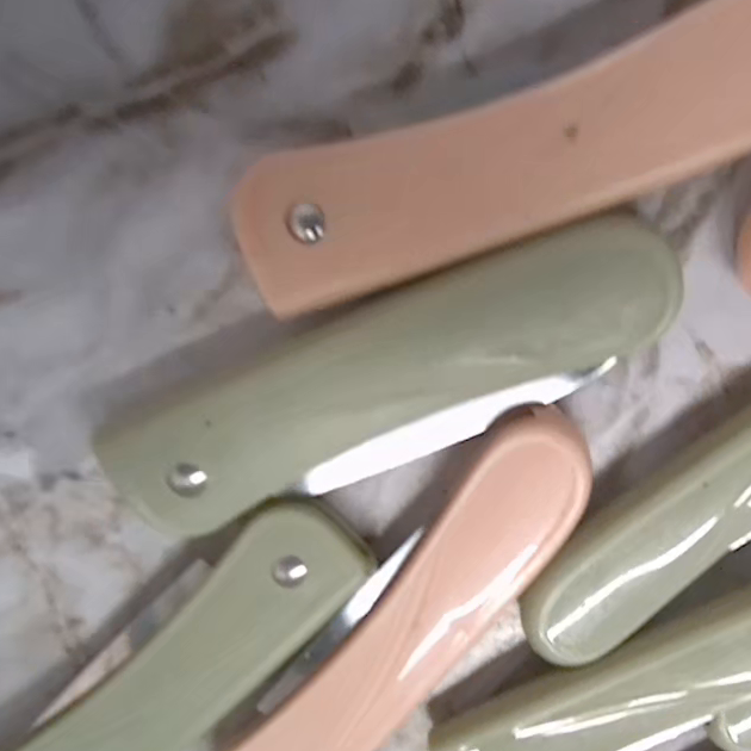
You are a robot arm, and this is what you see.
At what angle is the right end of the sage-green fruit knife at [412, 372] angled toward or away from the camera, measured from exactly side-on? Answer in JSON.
{"direction": "toward", "degrees": 7}

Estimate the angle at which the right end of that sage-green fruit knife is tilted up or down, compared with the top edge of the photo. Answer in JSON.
{"direction": "up", "degrees": 22}

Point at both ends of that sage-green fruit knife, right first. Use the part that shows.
[679, 264] and [114, 493]

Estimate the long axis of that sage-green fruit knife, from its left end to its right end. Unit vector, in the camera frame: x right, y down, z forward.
(0.92, -0.37, -0.15)

